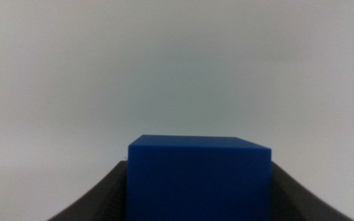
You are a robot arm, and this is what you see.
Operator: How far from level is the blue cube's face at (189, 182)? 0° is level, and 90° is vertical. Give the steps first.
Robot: Normal (right, down, forward): [0.07, -0.11, -0.99]
Up: [0.02, -0.11, -0.99]
Result: 3 degrees
